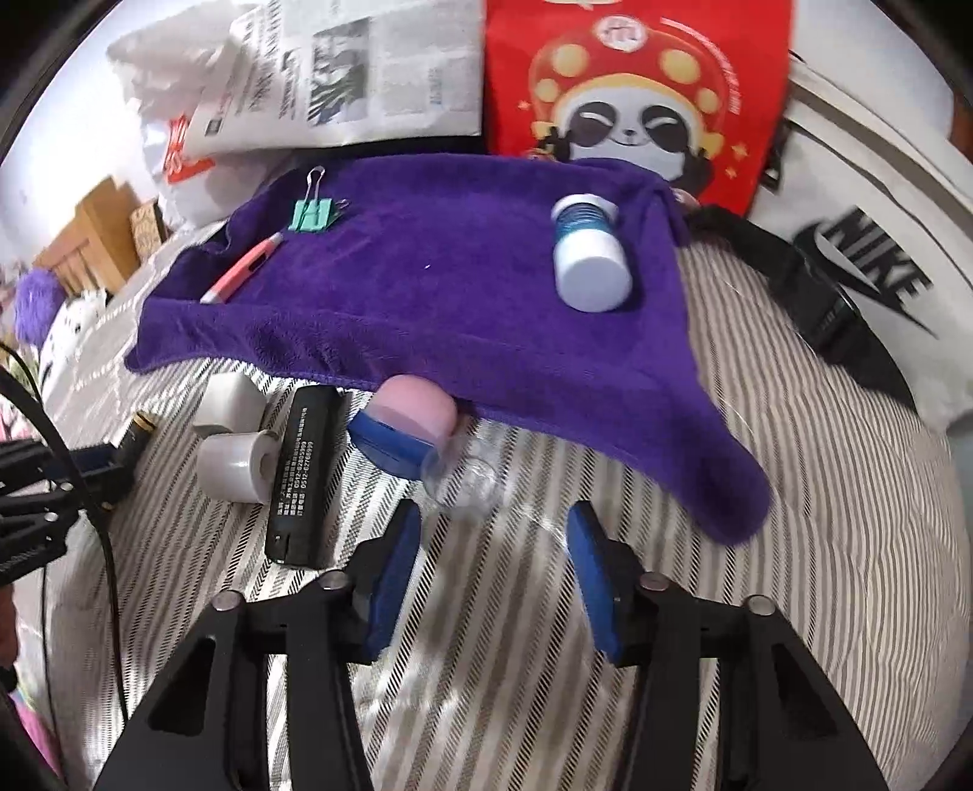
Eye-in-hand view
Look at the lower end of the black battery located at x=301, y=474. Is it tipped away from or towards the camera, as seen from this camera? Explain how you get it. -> Ends: lower x=289, y=565; upper x=321, y=384
Axis, upper to lower (right, down, forward): [0.04, 0.81, -0.59]
Result: towards
